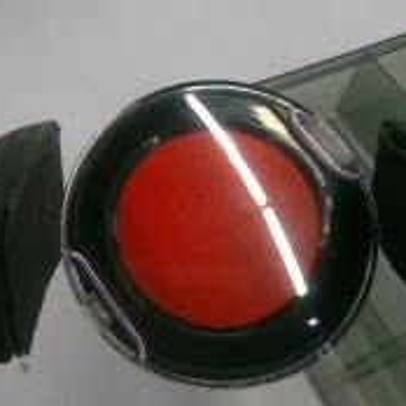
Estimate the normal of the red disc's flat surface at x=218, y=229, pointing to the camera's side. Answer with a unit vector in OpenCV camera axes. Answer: x=-0.01, y=-0.27, z=-0.96
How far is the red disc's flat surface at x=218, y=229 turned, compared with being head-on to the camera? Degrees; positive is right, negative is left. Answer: 1
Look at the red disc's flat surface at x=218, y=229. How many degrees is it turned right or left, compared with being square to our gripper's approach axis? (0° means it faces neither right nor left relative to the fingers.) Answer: left by 4 degrees
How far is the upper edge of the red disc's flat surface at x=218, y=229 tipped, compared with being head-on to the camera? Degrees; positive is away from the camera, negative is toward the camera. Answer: 13
